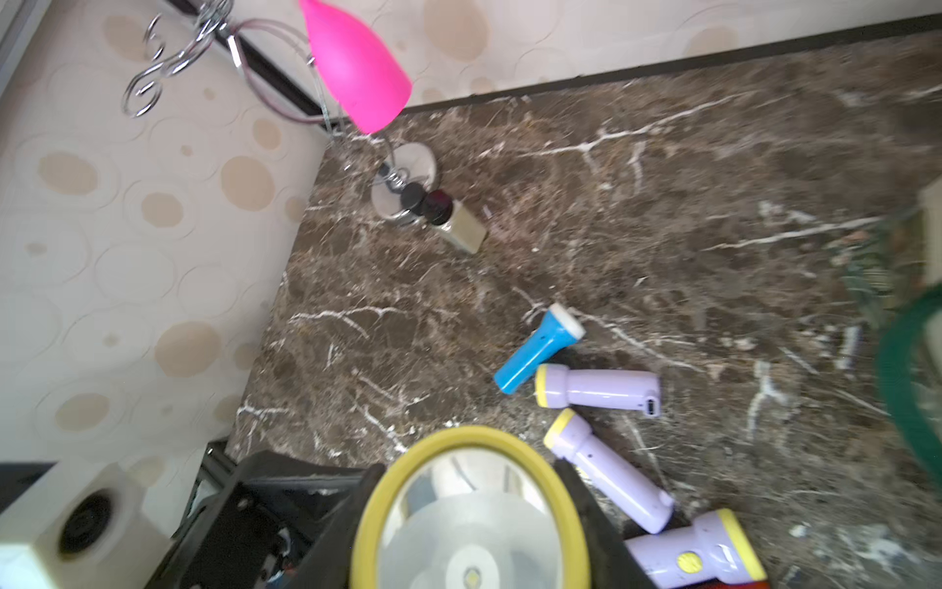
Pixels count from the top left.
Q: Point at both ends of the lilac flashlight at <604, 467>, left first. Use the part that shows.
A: <553, 422> and <667, 522>
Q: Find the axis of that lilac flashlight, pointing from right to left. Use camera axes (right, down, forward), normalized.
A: x=-0.73, y=-0.52, z=0.45
